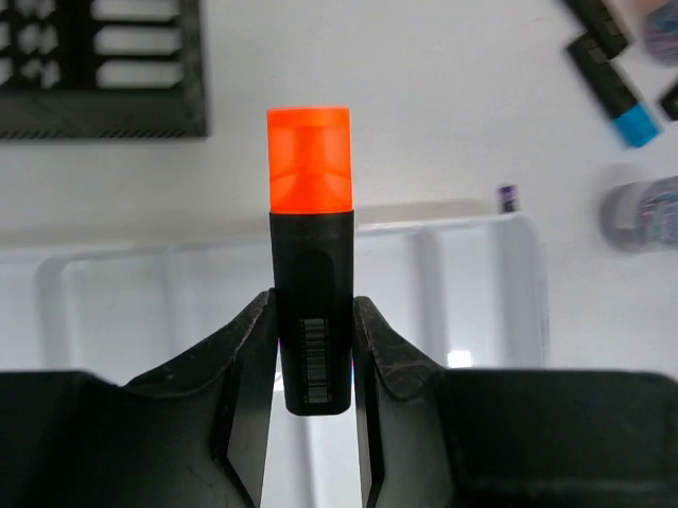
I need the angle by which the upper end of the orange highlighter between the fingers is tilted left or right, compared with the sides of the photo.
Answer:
3° left.
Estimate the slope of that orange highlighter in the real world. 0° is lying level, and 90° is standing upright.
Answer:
16°.
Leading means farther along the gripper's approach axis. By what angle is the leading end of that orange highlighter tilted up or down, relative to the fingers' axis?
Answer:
56° up.
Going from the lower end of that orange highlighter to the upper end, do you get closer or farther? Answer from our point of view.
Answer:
Closer.
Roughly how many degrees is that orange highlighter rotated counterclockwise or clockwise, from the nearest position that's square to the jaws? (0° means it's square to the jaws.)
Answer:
2° counterclockwise.
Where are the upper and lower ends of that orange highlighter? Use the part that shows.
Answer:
(304, 108) and (319, 415)
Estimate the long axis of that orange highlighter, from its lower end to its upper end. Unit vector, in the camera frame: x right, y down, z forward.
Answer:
x=-0.03, y=-0.96, z=-0.27
